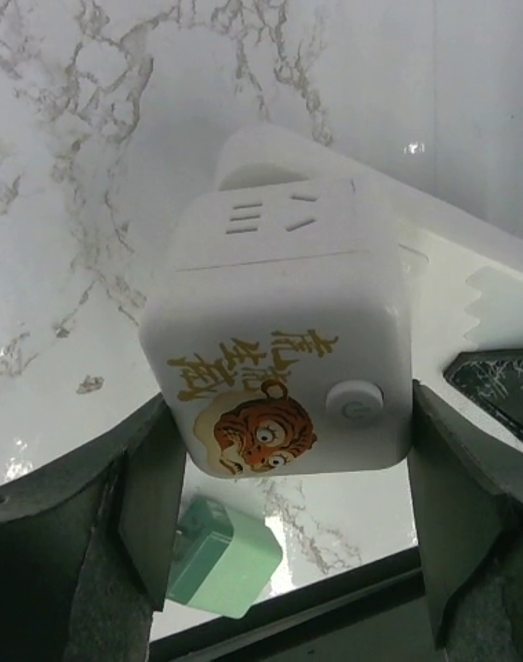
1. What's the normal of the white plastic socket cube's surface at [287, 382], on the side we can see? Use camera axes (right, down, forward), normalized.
x=-0.06, y=0.59, z=-0.81
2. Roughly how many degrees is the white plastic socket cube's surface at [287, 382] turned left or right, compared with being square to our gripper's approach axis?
0 degrees.
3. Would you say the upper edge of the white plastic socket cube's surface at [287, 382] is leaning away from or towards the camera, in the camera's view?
Towards the camera.
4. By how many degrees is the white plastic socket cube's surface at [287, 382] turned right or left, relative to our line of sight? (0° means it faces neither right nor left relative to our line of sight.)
Left by 2 degrees.
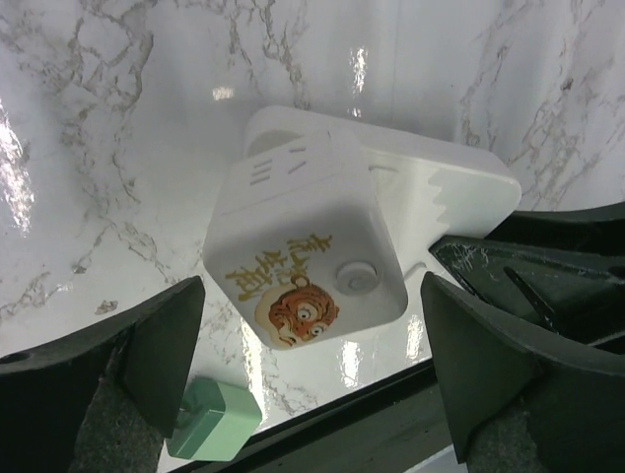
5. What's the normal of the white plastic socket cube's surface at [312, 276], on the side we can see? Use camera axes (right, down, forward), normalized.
x=0.11, y=0.50, z=-0.86
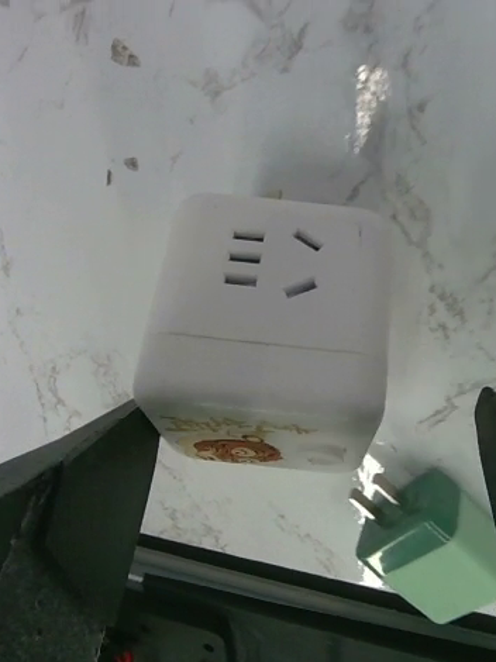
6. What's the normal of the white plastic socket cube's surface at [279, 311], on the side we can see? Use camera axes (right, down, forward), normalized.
x=-0.07, y=-0.47, z=-0.88
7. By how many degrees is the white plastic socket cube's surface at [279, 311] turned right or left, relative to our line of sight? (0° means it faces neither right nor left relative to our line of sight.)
Left by 2 degrees.
